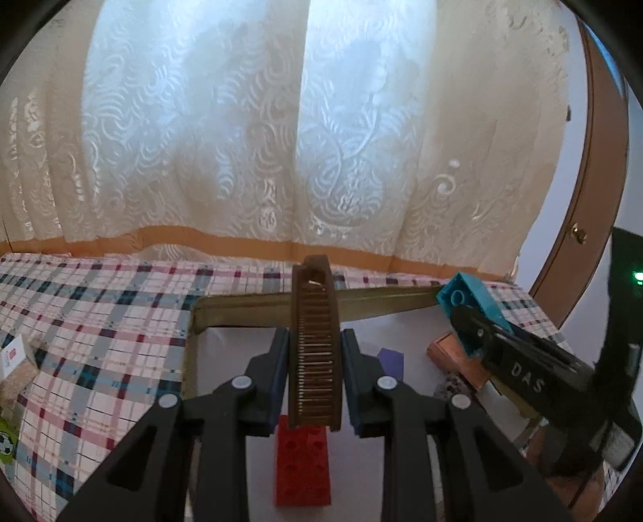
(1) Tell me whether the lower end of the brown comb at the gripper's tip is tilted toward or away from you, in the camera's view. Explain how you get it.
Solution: Ends: lower column 316, row 432; upper column 312, row 255
Axis, upper to lower (right, down, forward): (0.04, 0.73, -0.69)
Result: toward
